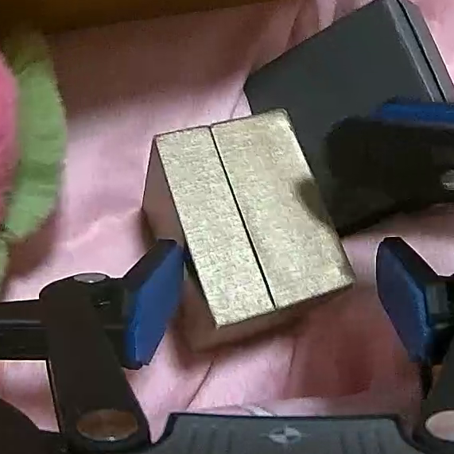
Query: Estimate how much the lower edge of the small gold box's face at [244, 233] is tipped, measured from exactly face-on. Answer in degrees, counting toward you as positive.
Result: 19
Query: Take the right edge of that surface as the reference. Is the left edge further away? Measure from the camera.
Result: no
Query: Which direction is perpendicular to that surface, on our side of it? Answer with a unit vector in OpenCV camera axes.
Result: [0.12, -0.33, -0.94]
